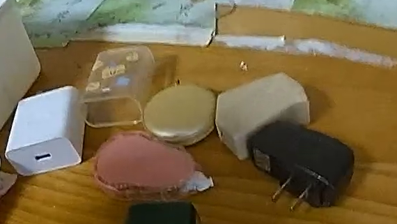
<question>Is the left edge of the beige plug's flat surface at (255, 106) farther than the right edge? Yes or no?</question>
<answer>Yes</answer>
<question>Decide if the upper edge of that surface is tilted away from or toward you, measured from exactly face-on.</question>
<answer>Away from me</answer>
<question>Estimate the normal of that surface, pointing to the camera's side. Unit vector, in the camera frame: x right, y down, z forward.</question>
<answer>x=-0.28, y=-0.67, z=-0.68</answer>
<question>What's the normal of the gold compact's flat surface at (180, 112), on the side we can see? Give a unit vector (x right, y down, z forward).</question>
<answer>x=-0.22, y=-0.67, z=-0.71</answer>
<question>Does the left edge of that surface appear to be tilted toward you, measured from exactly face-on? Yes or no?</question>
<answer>No</answer>
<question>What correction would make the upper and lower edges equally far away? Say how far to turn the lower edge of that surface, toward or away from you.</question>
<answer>Turn it away from me by 44°</answer>
